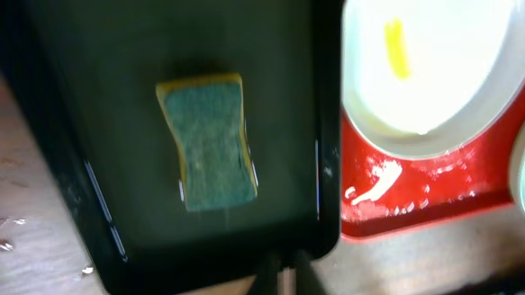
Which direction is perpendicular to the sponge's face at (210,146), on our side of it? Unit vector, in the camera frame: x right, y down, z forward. (0.19, 0.35, -0.92)
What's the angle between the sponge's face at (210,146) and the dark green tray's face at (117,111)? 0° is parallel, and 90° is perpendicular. 1°.
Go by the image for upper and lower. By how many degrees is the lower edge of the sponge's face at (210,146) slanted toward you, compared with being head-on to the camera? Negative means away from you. -21
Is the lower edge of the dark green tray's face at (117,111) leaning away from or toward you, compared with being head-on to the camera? Away from me.
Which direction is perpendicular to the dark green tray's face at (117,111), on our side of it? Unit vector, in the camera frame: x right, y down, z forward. (0.18, 0.34, -0.92)
